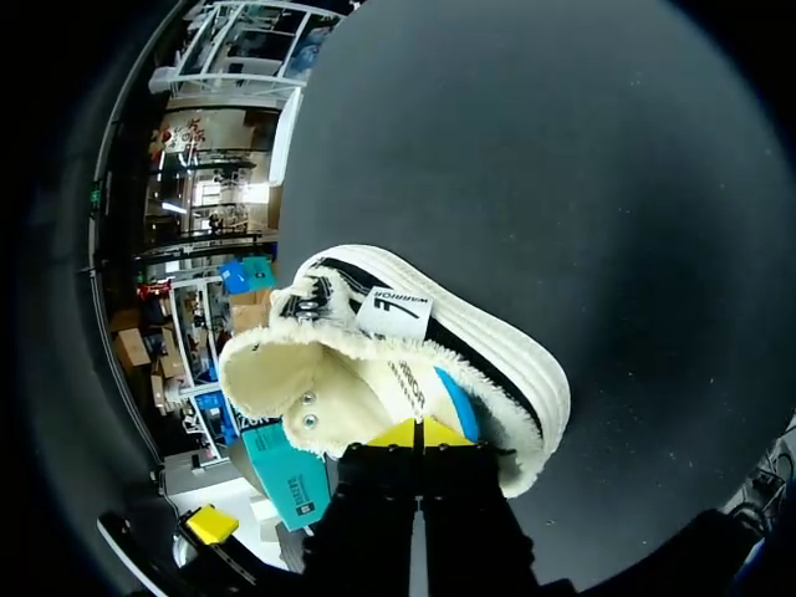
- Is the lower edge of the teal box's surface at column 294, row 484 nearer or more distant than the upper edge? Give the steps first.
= Normal (right, down, forward): (0.62, 0.30, -0.73)
Result: More distant.
